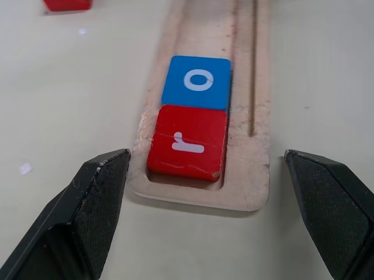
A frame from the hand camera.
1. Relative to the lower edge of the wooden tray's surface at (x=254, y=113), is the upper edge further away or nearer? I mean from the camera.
further away
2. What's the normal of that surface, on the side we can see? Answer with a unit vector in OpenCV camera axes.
[-0.08, -0.43, -0.90]
